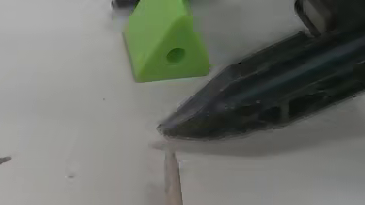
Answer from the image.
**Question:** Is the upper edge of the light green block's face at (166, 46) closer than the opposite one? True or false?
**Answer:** True

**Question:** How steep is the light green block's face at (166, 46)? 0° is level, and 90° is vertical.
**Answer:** 78 degrees

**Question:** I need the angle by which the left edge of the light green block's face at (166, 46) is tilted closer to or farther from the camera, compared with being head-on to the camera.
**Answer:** 4 degrees closer to the camera

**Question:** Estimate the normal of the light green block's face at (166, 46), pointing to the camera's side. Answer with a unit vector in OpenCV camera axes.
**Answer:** [0.09, 0.55, -0.83]

